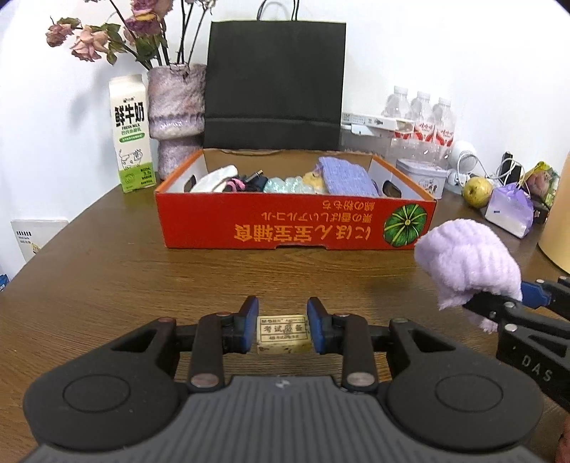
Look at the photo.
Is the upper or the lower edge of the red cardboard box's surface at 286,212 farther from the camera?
the lower edge
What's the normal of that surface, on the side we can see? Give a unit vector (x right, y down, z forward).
x=0.06, y=0.53, z=-0.84
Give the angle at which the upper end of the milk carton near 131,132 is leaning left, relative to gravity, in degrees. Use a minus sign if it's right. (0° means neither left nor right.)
-1
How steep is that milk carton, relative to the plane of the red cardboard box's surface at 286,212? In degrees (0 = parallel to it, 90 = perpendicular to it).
5 deg
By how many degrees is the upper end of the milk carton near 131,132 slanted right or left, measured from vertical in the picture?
left by 4 deg
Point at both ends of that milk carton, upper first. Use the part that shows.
129,75 and 138,189
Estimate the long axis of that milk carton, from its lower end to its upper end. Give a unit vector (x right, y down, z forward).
x=0.04, y=-0.89, z=-0.46
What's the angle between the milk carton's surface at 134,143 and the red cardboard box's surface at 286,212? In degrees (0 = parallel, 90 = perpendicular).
35 deg
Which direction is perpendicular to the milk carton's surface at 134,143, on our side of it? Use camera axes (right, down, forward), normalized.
x=0.62, y=0.39, z=-0.68
